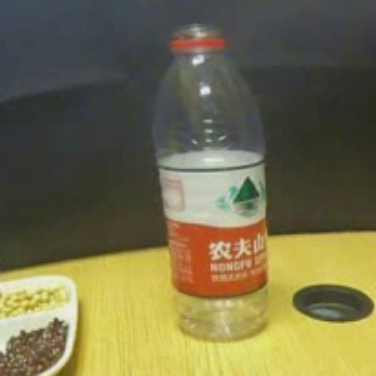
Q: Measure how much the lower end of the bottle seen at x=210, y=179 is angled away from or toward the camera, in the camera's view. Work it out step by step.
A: Ends: lower x=224, y=339; upper x=189, y=24
Axis, upper to lower (right, down, forward): [0.09, 0.99, 0.11]
Result: away from the camera by 6 degrees
